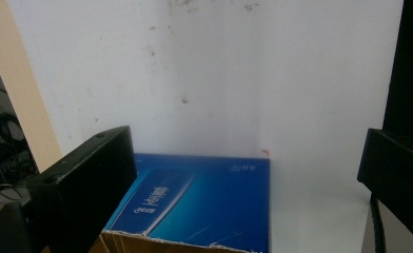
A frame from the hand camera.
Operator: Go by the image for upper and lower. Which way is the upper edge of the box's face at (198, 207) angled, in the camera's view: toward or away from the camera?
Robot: Away
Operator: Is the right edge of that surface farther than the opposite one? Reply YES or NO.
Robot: NO
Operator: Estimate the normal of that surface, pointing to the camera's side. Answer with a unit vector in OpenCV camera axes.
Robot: (-0.08, -0.94, -0.33)
